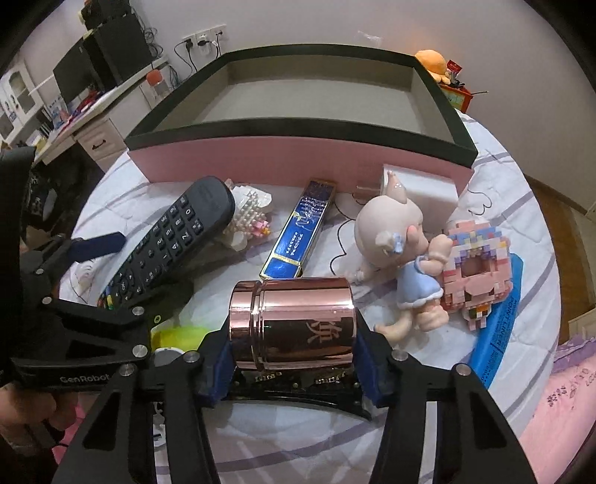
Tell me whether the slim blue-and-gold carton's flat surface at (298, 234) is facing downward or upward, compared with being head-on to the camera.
upward

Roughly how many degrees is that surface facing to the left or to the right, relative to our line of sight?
5 degrees to the left

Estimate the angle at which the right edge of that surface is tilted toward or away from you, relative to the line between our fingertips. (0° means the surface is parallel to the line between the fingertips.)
5 degrees toward me

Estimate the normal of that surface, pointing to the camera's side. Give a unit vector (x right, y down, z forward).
(-0.07, -0.48, -0.88)

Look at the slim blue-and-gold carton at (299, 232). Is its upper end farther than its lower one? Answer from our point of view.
yes

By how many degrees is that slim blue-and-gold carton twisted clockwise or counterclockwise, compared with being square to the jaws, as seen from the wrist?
29 degrees clockwise

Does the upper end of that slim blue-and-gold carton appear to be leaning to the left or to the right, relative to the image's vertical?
to the right

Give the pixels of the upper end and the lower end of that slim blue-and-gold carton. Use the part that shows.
(325, 179) and (274, 285)

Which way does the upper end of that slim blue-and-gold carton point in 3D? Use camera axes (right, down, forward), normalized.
(0.39, -0.82, 0.41)

